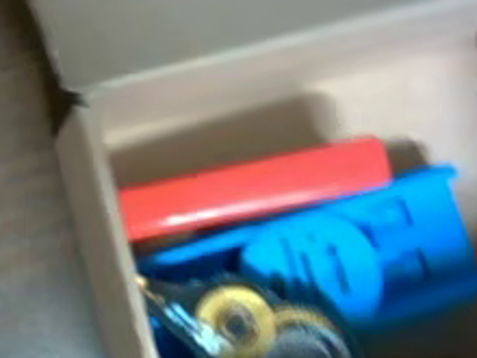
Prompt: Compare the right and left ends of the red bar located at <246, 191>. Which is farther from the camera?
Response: Right.

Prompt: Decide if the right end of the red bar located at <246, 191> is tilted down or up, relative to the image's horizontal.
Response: Up.

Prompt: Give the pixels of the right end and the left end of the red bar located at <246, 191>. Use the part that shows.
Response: <388, 159> and <122, 219>

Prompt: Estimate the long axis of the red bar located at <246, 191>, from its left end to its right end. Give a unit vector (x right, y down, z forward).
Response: [0.94, -0.23, 0.26]

